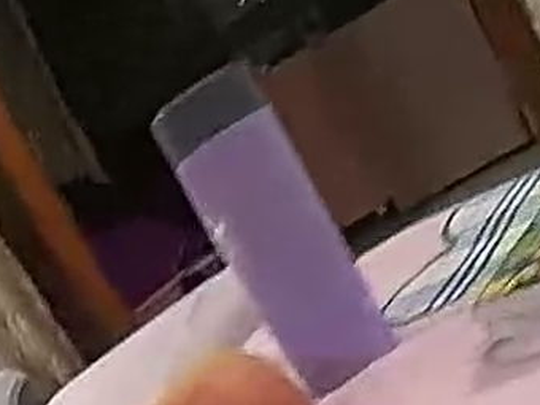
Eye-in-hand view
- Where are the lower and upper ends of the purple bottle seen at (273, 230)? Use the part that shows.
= (356, 374) and (196, 85)
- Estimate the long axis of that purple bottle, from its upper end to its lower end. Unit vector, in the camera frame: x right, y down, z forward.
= x=0.51, y=0.86, z=0.02
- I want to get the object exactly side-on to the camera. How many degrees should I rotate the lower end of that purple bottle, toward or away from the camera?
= turn it toward the camera by 3 deg
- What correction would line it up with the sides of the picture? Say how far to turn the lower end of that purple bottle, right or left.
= turn it left by 29 deg
